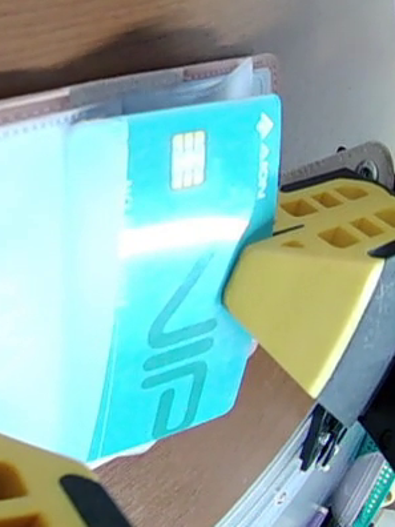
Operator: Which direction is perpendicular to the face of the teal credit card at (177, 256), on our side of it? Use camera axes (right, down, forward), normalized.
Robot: [0.57, 0.35, -0.75]
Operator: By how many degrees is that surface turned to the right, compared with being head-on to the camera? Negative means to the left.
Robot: 35
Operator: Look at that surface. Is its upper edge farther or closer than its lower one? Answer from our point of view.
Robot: Closer
